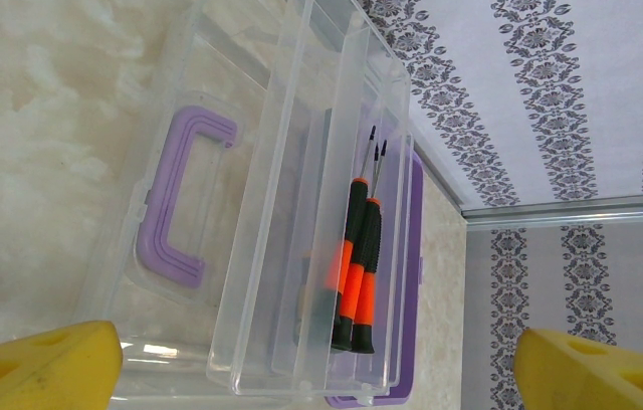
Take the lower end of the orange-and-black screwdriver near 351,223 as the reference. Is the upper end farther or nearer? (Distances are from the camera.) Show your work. Ends: upper 374,125; lower 329,322
Axis, lower to upper (right, down, forward): [0.23, -0.80, 0.55]
Result: farther
